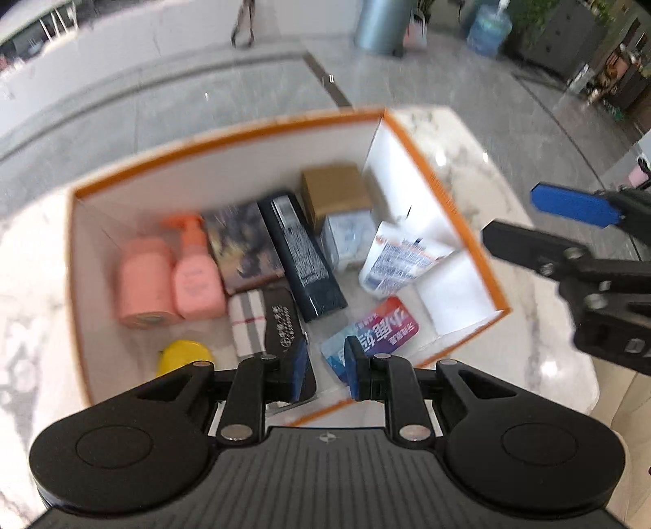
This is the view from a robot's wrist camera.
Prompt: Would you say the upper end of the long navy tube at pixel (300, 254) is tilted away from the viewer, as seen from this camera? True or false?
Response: True.

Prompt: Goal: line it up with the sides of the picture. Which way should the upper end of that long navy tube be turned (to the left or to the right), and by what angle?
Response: Turn it right by 24°.

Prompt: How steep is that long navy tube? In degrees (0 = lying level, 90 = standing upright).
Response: 5°.

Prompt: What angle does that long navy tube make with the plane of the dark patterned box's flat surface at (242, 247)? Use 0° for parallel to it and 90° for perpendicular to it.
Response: 4°.

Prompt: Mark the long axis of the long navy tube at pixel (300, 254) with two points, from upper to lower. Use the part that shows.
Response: (273, 194) and (328, 315)

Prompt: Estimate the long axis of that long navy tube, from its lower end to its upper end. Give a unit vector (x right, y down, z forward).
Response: [-0.42, -0.88, 0.23]

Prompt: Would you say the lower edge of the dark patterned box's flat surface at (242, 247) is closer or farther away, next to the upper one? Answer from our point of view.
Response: Closer.

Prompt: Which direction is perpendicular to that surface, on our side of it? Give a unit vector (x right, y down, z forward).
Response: [0.14, -0.40, -0.91]

